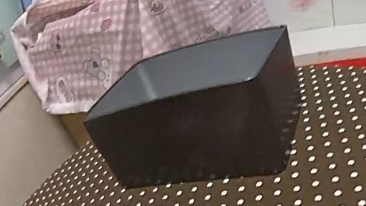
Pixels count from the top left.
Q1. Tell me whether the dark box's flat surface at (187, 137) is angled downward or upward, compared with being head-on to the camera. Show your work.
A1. Normal (right, down, forward): (-0.38, 0.54, -0.76)
Result: downward

